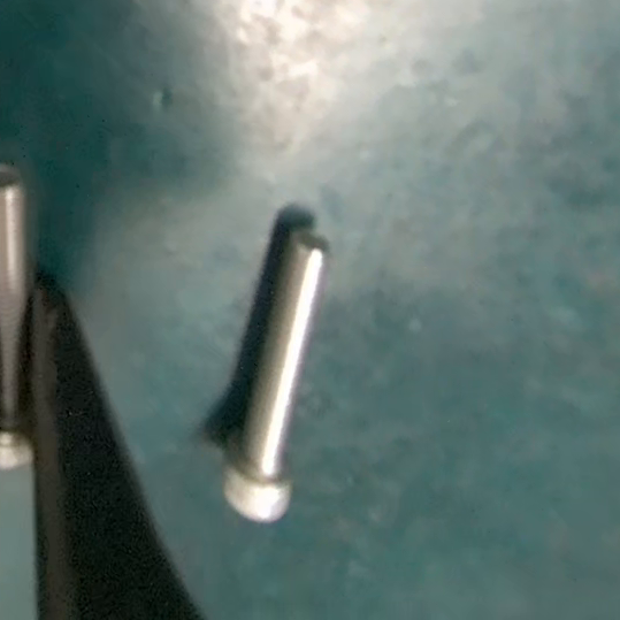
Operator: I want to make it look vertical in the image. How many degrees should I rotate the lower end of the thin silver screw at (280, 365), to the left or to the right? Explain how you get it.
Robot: Ends: lower (245, 516); upper (311, 230)
Result: Turn it 13 degrees right.
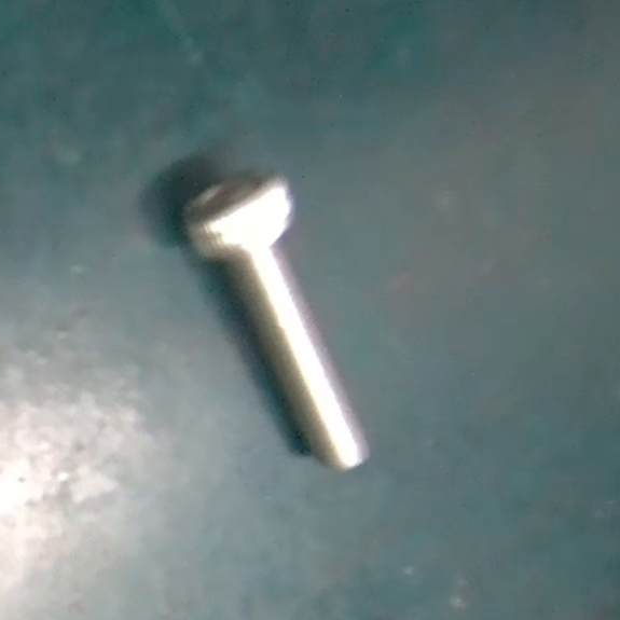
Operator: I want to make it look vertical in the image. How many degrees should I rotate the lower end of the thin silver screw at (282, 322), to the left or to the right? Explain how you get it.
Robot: Ends: lower (348, 469); upper (219, 183)
Result: Turn it 24 degrees left.
